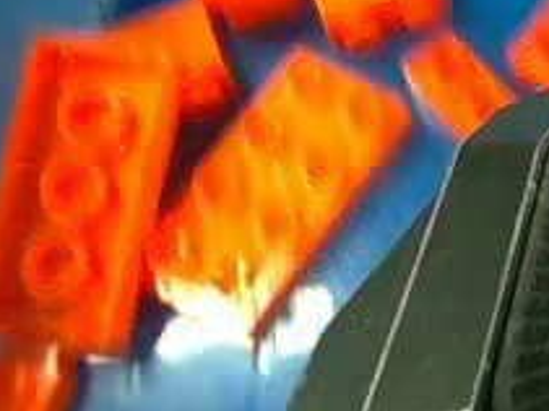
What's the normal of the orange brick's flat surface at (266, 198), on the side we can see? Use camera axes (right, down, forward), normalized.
(-0.18, -0.35, -0.92)
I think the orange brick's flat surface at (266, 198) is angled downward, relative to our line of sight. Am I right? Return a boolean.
false
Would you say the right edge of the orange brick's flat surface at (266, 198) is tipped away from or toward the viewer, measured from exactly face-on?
toward the viewer
